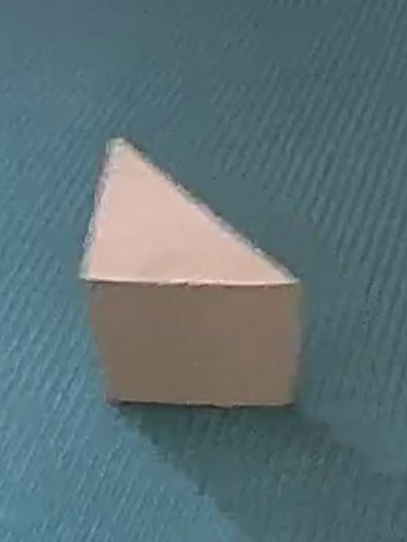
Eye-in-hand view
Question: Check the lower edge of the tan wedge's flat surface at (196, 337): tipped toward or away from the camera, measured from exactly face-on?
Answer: away from the camera

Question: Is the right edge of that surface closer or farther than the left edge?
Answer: closer

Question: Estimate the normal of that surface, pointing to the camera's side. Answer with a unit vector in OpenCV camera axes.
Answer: [-0.11, 0.74, -0.66]

